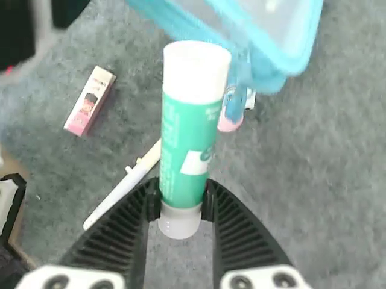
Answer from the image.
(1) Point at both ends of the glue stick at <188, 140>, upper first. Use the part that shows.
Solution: <199, 41> and <176, 238>
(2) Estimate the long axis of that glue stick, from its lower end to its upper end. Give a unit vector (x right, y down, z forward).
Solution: (0.10, -0.79, -0.60)
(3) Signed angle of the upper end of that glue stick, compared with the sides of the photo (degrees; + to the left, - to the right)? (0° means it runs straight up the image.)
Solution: -6
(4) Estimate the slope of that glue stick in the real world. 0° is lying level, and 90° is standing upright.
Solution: 32°.
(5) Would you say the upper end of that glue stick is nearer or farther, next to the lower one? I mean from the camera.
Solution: Nearer.
